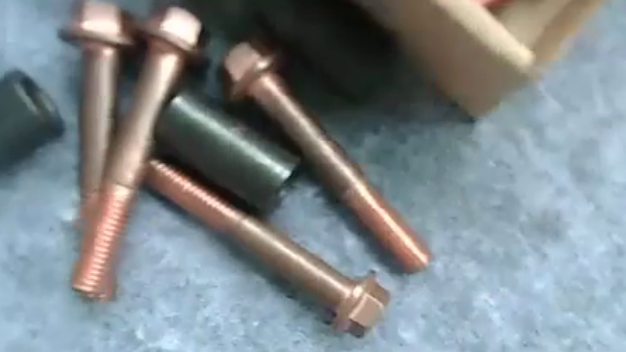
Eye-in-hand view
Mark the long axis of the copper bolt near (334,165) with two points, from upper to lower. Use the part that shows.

(232,49) and (424,267)

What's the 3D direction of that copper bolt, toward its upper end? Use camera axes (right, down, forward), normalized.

[-0.67, -0.74, 0.03]

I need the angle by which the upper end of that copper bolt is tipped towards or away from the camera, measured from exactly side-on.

away by 1 degree

